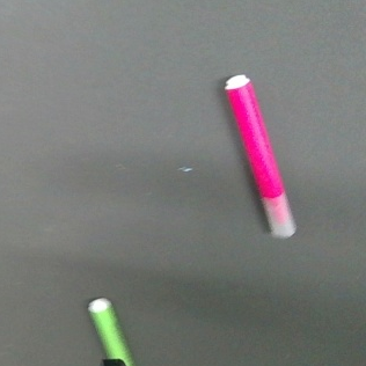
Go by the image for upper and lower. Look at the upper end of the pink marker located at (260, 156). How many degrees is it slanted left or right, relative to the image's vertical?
18° left
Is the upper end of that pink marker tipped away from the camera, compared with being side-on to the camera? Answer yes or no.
No
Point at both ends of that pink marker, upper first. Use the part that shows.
(233, 76) and (287, 237)
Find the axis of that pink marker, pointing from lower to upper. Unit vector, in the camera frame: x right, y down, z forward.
x=-0.33, y=-0.87, z=-0.36
